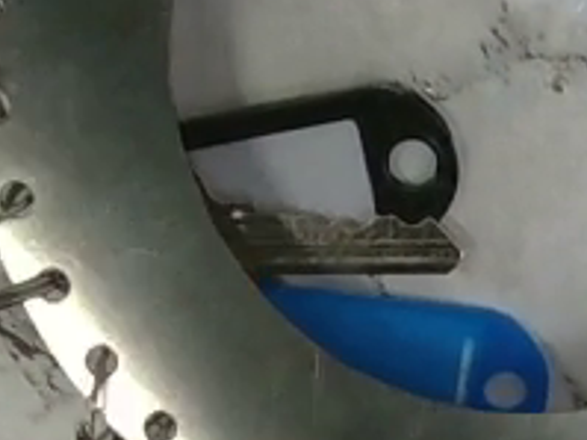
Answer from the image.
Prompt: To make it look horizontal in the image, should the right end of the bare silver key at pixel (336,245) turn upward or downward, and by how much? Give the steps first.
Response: Ends: right (459,249); left (212,242)
Result: Turn it upward by 2°

